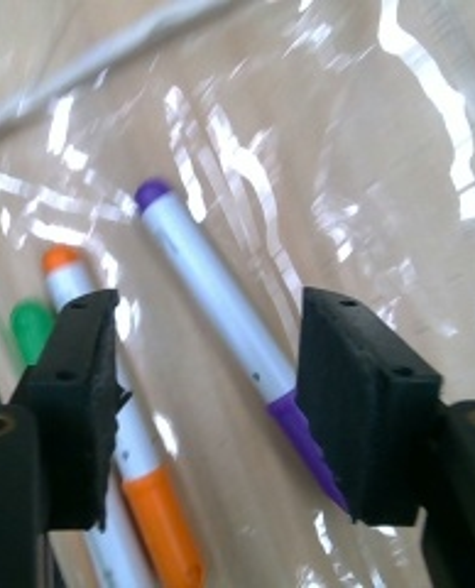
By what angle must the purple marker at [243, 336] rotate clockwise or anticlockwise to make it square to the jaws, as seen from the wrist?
Turn it clockwise by 33°.

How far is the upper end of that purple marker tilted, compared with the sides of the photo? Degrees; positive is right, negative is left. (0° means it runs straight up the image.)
-31

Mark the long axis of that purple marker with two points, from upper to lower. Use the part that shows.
[148, 180] and [346, 508]

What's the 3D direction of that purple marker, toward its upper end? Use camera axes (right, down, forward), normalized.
(-0.52, -0.86, 0.00)

